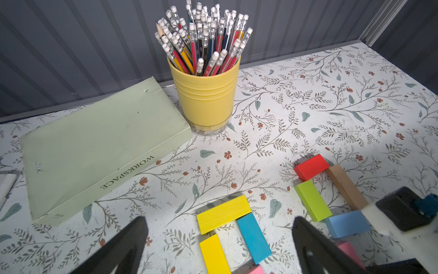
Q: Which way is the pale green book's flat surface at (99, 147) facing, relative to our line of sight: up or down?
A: up
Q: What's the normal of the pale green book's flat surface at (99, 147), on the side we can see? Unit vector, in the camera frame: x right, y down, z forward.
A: (0.03, -0.50, -0.86)
